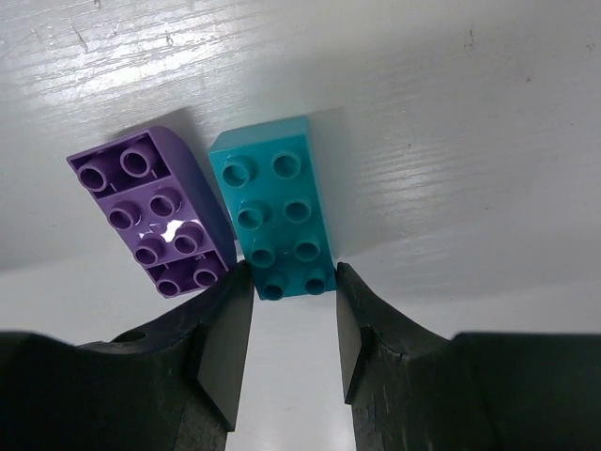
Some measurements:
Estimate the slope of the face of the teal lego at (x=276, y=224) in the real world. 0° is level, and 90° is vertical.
0°.

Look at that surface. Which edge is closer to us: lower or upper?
The upper edge.

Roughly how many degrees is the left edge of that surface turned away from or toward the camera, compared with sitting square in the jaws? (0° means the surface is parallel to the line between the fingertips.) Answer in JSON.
{"direction": "none", "degrees": 0}

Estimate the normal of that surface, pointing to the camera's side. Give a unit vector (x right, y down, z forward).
[-0.03, 0.53, -0.85]

